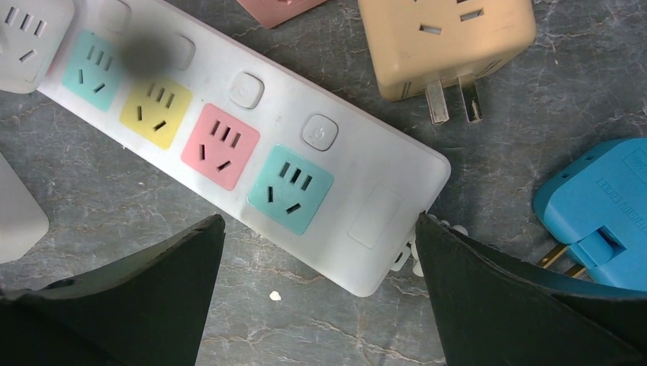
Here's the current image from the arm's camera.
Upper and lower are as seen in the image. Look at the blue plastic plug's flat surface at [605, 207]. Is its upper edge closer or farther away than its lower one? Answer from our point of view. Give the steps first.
Normal (right, down, forward): [-0.22, 0.11, -0.97]
Result: Closer.

